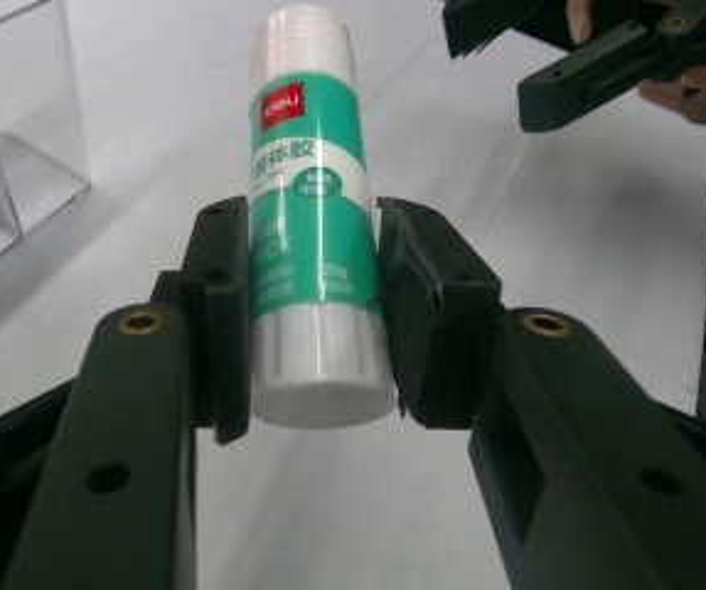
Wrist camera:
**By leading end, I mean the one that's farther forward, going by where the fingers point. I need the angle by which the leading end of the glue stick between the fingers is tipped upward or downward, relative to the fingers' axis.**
43 deg up

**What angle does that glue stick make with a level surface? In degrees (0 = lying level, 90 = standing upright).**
6 deg

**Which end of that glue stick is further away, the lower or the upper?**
upper

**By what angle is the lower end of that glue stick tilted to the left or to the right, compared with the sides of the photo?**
3 deg right

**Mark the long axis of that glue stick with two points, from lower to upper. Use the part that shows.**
x=319, y=427 and x=297, y=6

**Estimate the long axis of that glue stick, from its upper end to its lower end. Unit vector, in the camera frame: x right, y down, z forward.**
x=0.08, y=0.87, z=-0.49

